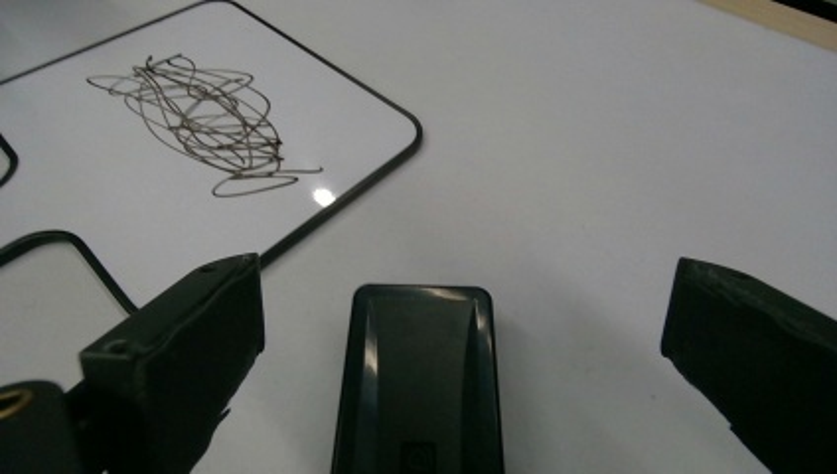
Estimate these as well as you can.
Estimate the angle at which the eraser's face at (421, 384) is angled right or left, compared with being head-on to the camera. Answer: 1 degree left.
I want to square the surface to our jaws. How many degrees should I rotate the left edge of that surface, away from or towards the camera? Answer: Turn it 2 degrees towards the camera.
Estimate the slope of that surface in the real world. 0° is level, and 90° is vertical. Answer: 3 degrees.
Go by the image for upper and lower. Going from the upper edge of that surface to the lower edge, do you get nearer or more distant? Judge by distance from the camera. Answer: Nearer.
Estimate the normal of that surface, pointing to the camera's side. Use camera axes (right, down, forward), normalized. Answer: x=-0.02, y=-0.55, z=-0.83
